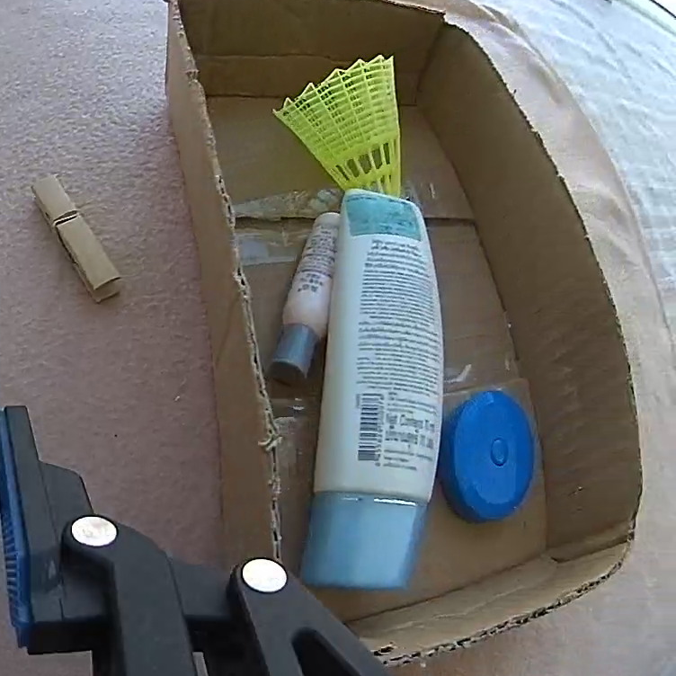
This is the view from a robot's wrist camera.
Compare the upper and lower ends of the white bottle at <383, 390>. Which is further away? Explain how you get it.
Ends: lower <353, 590>; upper <377, 189>
Axis, upper to lower (right, down, forward): [-0.04, 0.91, -0.41]
Result: Upper.
